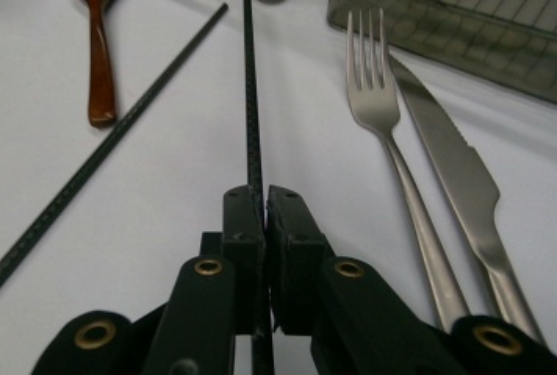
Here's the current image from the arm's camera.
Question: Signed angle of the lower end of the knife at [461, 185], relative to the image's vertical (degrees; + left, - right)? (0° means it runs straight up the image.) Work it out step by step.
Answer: Ends: lower [535, 343]; upper [400, 53]
Result: -25

